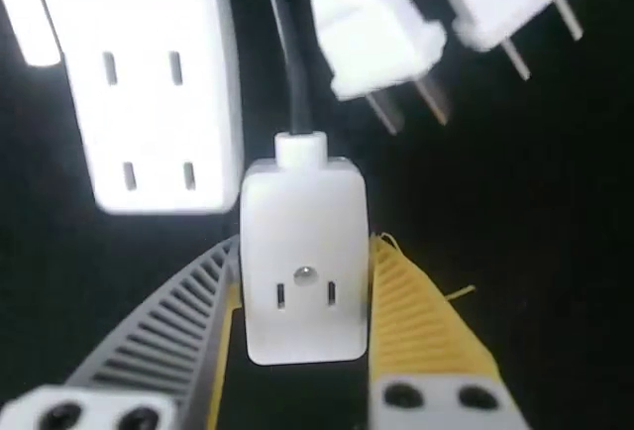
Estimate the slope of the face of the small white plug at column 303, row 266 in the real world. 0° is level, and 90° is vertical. 13 deg.
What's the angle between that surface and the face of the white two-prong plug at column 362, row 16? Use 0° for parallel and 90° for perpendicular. 36 deg.
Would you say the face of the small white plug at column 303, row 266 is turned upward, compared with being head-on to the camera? No.
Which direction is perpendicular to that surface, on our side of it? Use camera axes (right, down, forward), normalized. (0.02, 0.34, -0.94)
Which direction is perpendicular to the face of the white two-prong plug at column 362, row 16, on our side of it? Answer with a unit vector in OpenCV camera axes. (-0.43, 0.63, -0.65)
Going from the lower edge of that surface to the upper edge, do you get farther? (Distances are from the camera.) No.
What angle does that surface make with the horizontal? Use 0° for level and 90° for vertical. 30 deg.
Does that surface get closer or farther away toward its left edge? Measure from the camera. Farther away.
